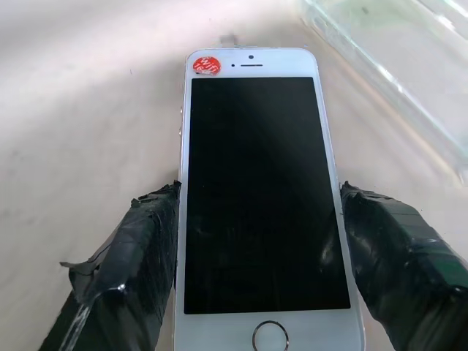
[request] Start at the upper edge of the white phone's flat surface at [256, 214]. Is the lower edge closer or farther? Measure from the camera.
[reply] closer
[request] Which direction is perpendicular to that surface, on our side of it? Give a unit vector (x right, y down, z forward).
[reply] (-0.01, -0.42, -0.91)
